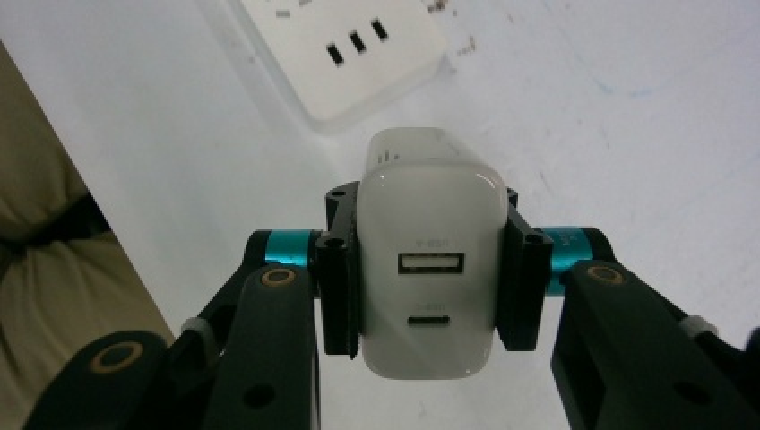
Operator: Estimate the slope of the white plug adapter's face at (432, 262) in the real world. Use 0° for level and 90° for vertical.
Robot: 20°.
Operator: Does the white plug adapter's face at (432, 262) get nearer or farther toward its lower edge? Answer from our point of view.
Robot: Farther.
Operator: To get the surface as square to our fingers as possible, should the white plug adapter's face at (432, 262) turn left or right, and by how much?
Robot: Turn it 1° right.
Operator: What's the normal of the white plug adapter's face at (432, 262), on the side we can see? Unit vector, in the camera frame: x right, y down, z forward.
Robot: (-0.01, 0.28, -0.96)
